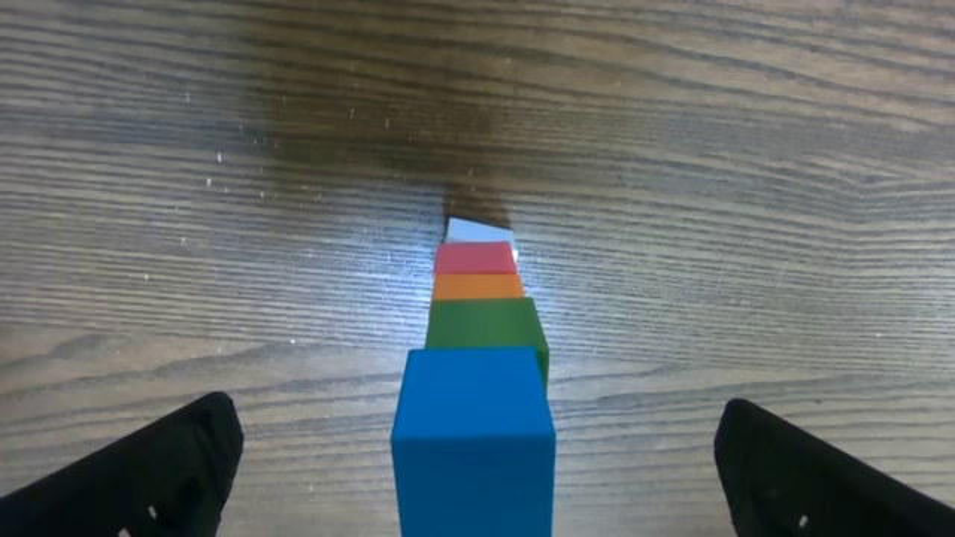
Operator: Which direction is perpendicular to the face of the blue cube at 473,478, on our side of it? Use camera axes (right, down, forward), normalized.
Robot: [-0.01, 0.27, -0.96]
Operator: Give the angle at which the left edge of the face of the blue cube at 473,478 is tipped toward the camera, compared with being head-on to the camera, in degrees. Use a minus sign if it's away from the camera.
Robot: -1
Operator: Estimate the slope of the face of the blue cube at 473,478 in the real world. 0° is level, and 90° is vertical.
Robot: 4°.
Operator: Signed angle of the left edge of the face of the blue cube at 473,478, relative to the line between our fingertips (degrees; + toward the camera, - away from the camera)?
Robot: 0
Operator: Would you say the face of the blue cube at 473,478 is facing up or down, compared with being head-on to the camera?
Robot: Down.
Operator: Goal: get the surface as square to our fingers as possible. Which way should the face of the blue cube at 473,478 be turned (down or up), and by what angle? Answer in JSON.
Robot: {"turn": "down", "degrees": 12}
